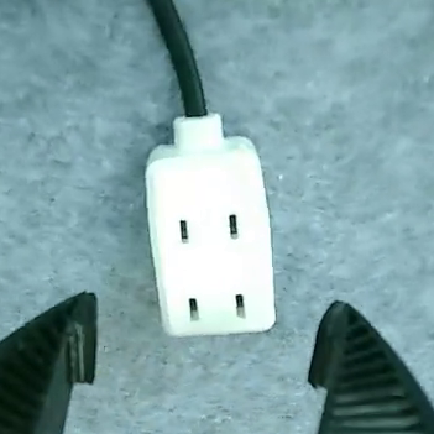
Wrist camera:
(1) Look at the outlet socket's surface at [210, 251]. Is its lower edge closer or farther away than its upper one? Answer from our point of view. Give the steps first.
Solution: Normal (right, down, forward): x=0.05, y=0.31, z=-0.95
Result: Farther away
